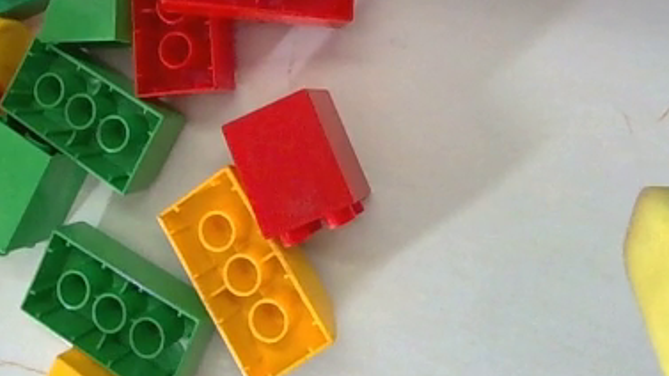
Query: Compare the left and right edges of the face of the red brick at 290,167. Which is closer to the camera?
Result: Right.
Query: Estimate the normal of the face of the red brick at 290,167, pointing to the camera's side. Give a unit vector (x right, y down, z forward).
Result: [-0.18, 0.11, -0.98]
